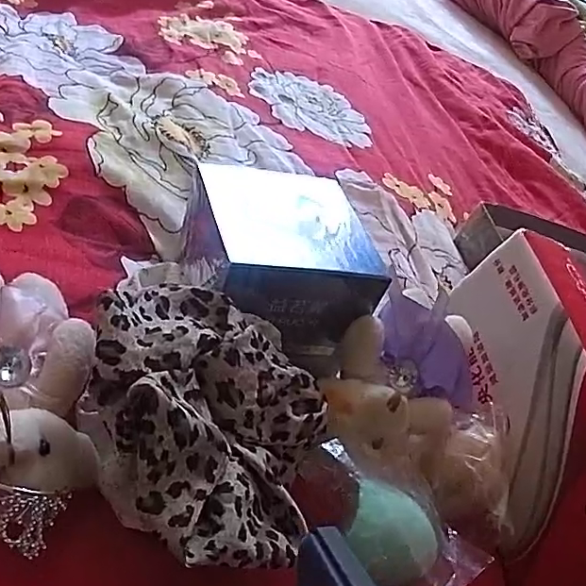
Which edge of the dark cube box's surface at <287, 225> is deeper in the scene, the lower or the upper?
the upper edge

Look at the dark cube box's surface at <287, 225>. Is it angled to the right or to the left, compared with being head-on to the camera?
to the right

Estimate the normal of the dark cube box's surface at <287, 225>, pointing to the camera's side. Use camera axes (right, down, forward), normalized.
[0.33, -0.69, -0.65]

